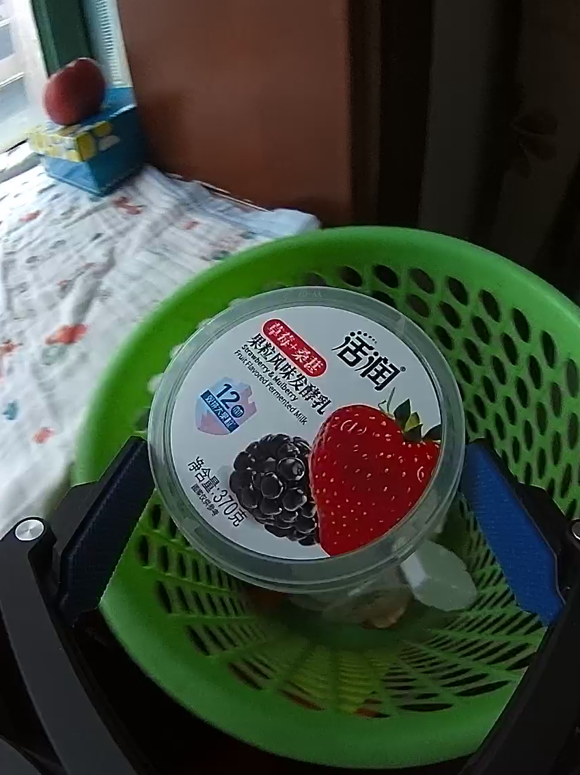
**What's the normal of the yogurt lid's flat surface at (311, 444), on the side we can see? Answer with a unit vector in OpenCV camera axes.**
(-0.12, -0.39, -0.91)

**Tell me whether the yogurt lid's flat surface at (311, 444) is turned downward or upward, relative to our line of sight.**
up

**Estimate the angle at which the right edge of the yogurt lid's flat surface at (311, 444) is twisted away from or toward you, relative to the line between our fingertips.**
5 deg toward

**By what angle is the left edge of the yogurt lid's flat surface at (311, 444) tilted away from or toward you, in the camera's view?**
4 deg away

